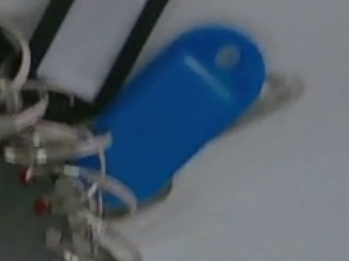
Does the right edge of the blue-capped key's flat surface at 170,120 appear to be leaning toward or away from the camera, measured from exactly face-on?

Away.

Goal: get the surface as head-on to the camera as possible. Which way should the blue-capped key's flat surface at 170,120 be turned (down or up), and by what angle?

Turn it up by 16°.

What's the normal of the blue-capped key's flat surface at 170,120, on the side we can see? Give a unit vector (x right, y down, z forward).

(0.49, 0.25, -0.83)

